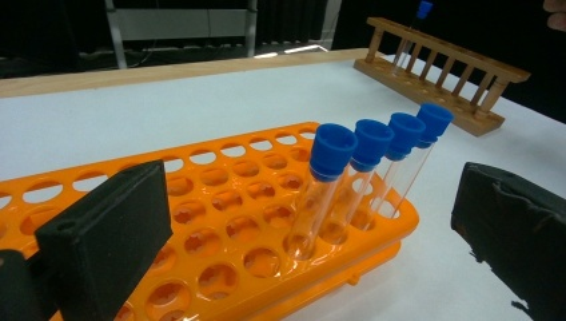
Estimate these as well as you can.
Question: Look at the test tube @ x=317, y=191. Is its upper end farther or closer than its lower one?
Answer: Closer

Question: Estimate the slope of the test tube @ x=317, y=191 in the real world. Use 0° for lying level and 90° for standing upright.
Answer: 88 deg

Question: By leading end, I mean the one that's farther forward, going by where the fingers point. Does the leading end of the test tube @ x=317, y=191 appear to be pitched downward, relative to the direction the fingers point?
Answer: Yes

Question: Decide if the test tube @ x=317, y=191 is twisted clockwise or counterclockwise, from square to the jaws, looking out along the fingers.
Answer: Clockwise

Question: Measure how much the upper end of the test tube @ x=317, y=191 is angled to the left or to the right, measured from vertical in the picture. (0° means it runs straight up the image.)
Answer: 18 deg to the right

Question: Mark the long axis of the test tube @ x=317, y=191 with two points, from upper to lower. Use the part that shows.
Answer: x=338, y=125 and x=295, y=259

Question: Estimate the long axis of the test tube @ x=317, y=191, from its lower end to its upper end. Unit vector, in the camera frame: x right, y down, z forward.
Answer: [0.14, -0.75, -0.65]

